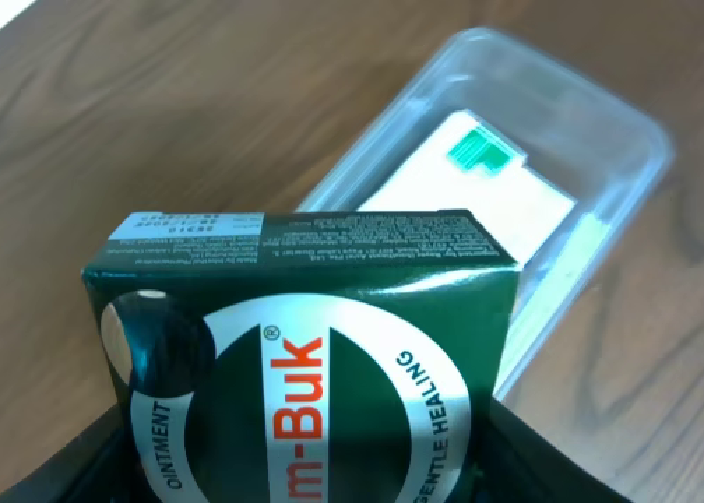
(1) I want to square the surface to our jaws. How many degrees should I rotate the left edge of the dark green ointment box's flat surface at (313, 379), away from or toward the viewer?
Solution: Turn it away from the viewer by 1°.
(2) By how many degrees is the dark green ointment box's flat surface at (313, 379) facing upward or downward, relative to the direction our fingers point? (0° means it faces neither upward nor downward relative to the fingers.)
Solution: Upward by 7°.
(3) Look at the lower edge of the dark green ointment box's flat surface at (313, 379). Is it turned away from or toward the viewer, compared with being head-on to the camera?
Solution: Away from the viewer.
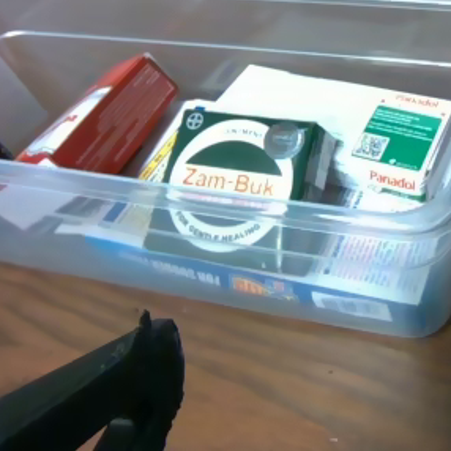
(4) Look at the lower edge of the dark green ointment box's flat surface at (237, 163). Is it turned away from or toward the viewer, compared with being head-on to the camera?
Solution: Toward the viewer.
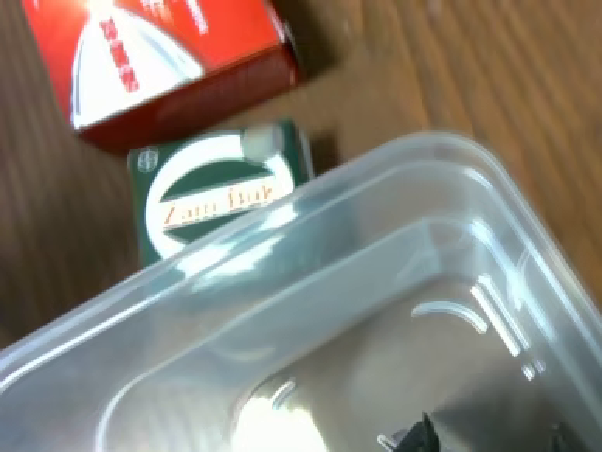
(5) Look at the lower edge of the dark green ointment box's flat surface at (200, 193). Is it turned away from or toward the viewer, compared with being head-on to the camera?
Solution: Toward the viewer.
